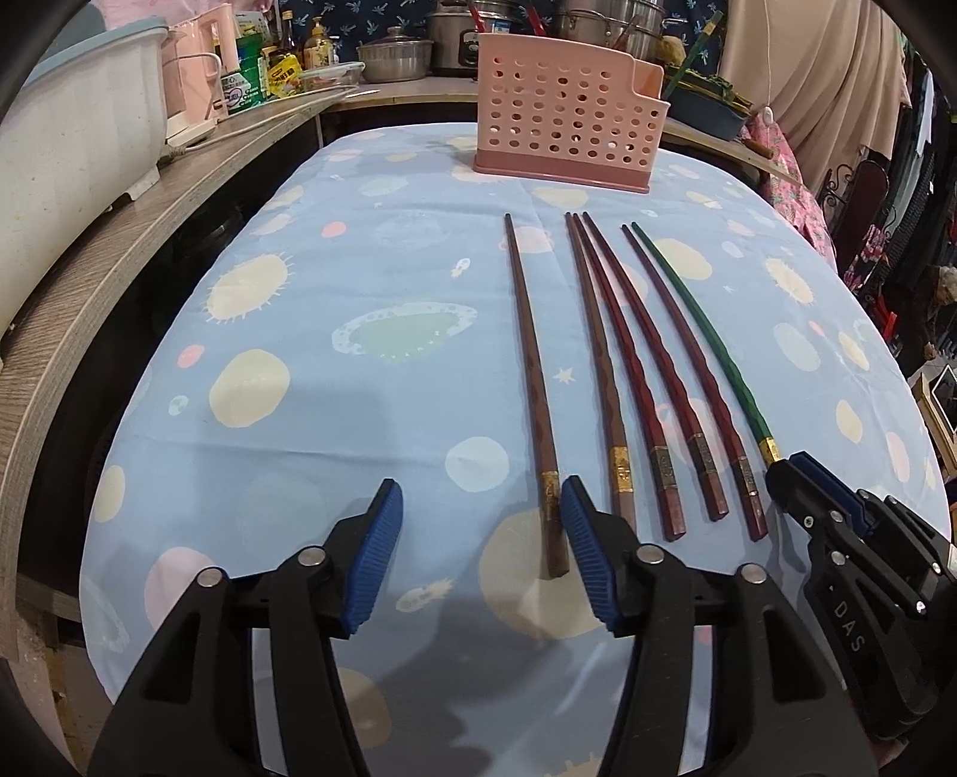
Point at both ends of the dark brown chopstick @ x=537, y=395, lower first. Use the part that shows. x=557, y=577 and x=507, y=214
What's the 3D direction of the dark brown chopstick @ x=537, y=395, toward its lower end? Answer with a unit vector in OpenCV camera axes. [0.02, 0.81, -0.58]
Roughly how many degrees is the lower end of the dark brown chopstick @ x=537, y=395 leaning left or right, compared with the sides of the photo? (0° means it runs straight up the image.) Right by 8°
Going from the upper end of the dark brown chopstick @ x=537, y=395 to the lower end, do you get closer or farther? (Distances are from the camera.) Closer
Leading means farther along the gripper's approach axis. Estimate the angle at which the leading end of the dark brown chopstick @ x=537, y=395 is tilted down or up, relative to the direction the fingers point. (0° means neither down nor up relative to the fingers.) Up by 39°
